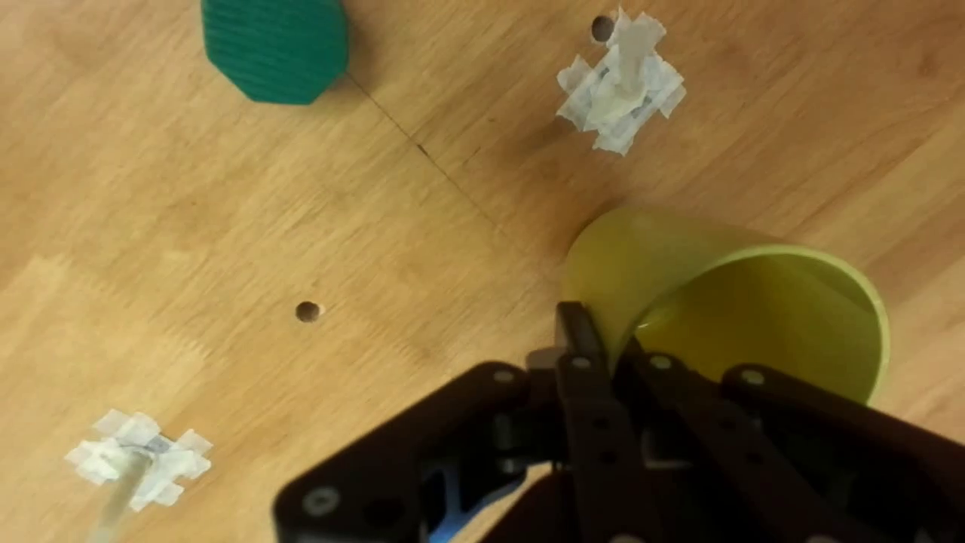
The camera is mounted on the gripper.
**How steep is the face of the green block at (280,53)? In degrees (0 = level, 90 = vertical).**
8 degrees.

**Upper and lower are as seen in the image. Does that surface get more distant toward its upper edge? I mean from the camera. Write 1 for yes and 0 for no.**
0

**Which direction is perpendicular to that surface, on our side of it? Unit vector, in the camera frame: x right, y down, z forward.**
(0.27, 0.49, -0.83)

